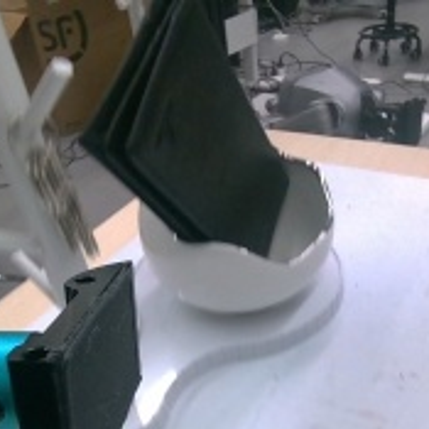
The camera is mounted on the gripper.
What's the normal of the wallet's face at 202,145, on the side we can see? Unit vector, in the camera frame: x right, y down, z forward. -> x=0.86, y=0.06, z=-0.50
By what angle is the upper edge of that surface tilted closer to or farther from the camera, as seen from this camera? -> 0°
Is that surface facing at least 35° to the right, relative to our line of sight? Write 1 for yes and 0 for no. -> 1
